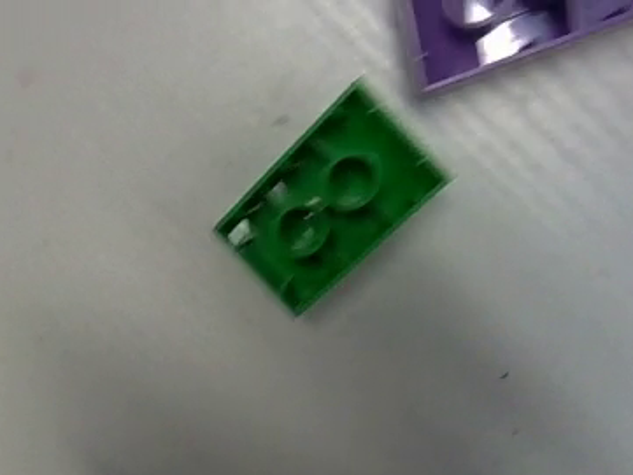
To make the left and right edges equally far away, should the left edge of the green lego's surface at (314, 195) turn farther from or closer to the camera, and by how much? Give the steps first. Normal (right, down, forward): (-0.11, 0.07, -0.99)
Result: Turn it closer to the camera by 7°.
